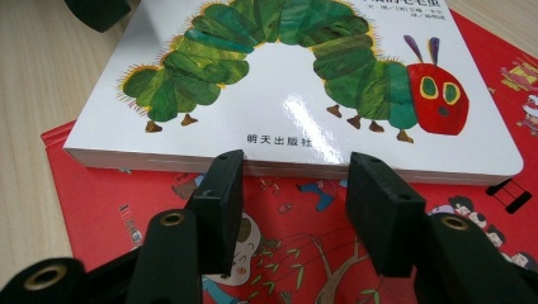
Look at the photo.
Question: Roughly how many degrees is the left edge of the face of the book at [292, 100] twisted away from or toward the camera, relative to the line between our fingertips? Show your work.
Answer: Normal (right, down, forward): (0.02, -0.49, -0.87)
Line between the fingertips: (1.00, 0.01, 0.01)
Result: toward by 1°

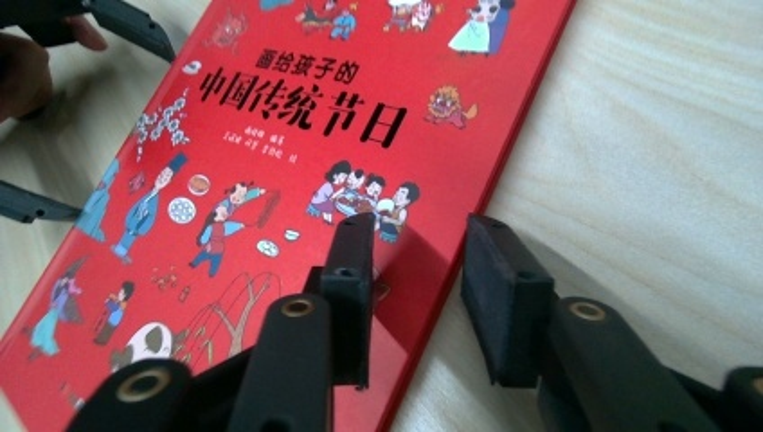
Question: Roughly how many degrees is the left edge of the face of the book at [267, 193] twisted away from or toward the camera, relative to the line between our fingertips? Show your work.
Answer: Normal (right, down, forward): (-0.36, -0.33, -0.87)
Line between the fingertips: (1.00, 0.01, 0.01)
Result: away by 22°

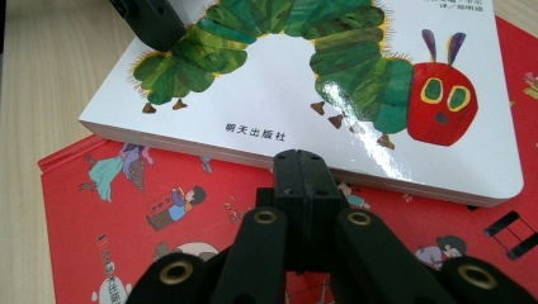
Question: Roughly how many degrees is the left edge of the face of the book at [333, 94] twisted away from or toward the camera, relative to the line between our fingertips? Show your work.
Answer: Normal (right, down, forward): (-0.09, -0.46, -0.88)
Line between the fingertips: (1.00, 0.01, 0.01)
Result: away by 5°

